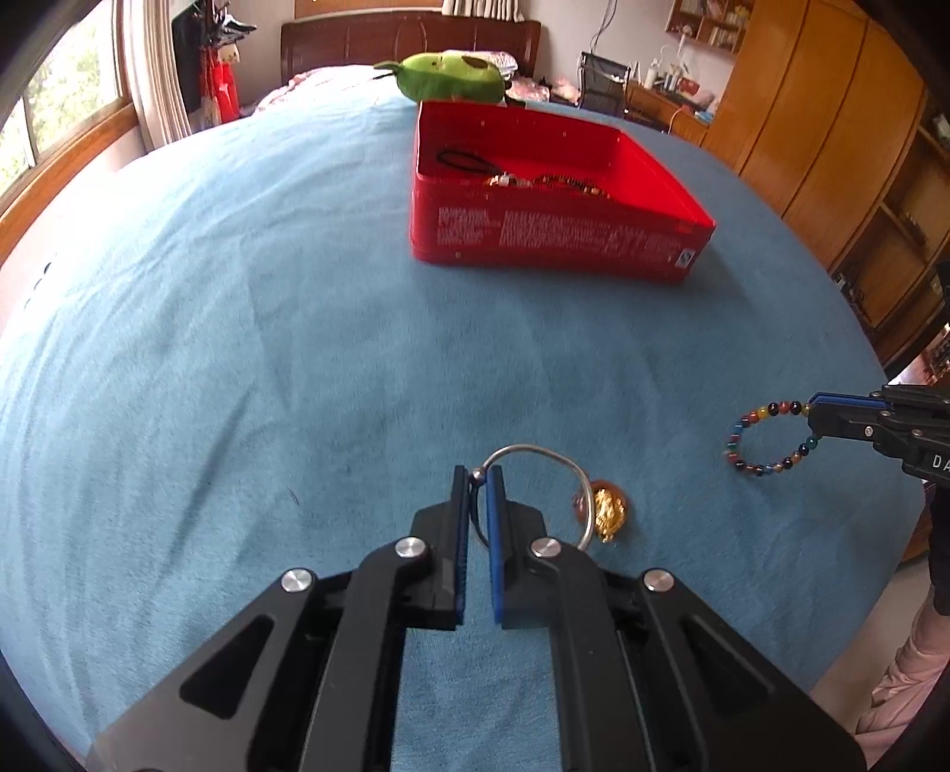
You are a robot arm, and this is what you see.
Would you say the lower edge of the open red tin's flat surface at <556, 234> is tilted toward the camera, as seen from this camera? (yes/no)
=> No
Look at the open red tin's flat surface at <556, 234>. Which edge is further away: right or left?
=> The right edge
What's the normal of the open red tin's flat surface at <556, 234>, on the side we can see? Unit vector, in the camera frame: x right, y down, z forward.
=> x=0.11, y=0.83, z=-0.54
